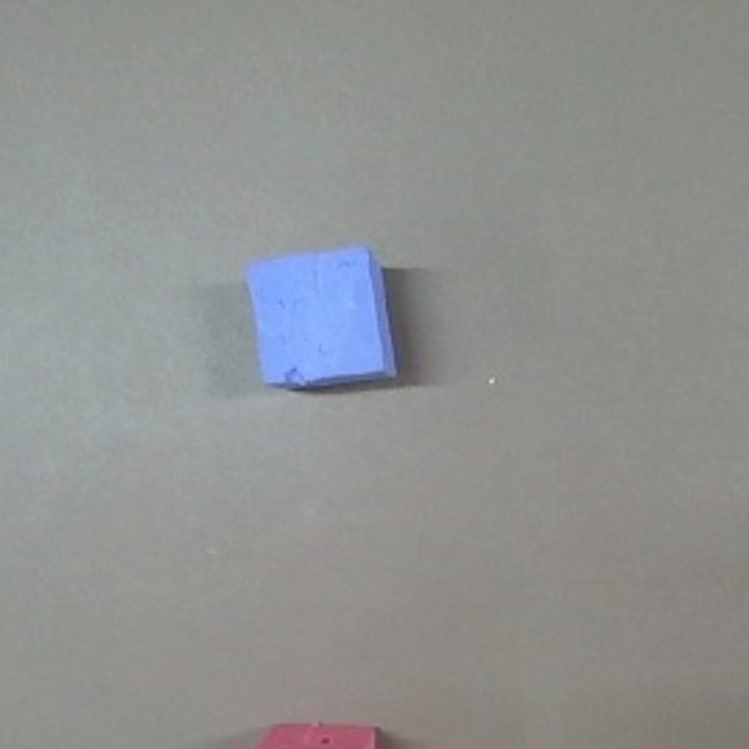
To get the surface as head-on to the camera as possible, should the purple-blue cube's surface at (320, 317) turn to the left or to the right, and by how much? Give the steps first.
Normal (right, down, forward): (-0.14, -0.05, -0.99)
Result: turn it to the right by 11°
